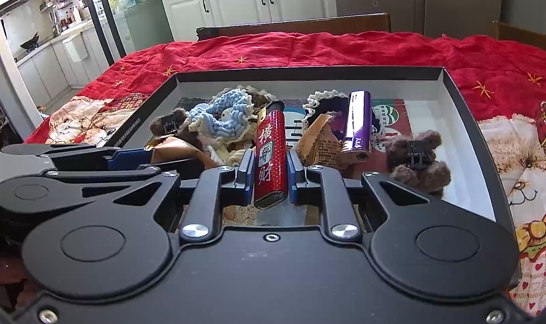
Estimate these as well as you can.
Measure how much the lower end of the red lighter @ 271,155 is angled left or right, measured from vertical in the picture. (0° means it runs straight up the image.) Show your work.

Ends: lower 272,209; upper 271,100
Result: 0°

